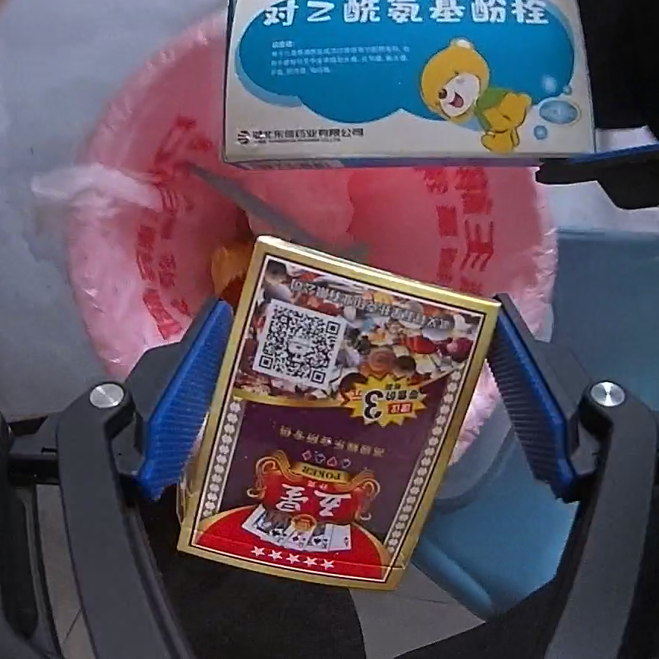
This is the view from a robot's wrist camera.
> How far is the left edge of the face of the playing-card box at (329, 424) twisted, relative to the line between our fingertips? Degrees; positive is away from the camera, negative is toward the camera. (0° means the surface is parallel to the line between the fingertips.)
-5
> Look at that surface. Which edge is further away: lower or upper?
Lower.
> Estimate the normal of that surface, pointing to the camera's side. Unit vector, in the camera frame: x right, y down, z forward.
(0.04, 0.16, -0.99)
